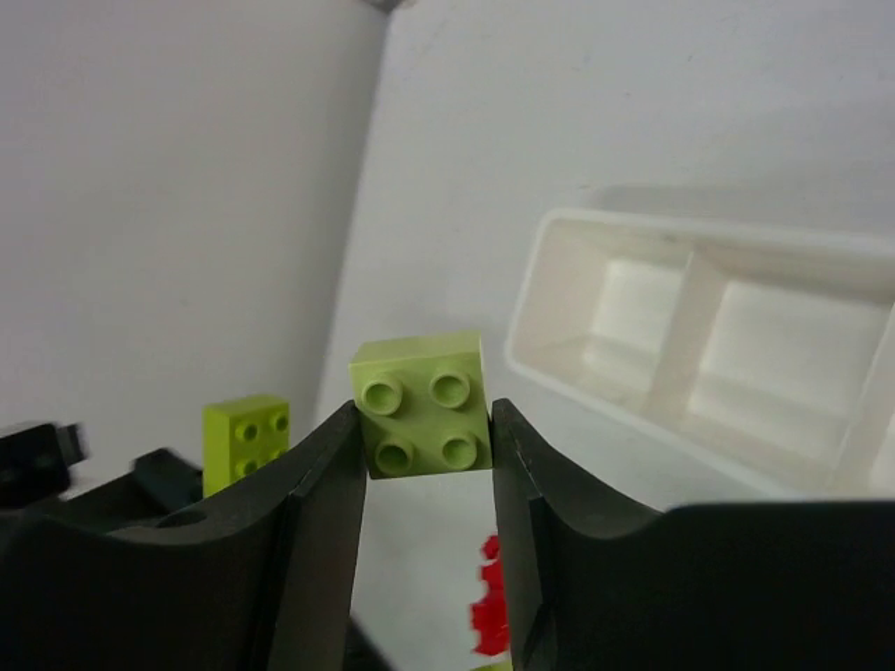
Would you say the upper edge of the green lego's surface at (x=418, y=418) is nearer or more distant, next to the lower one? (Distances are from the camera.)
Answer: Nearer
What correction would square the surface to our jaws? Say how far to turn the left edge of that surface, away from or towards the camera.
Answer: Turn it towards the camera by 1°
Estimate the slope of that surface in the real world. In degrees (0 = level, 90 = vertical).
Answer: 57°
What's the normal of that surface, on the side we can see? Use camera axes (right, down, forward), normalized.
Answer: x=-0.02, y=0.19, z=-0.98
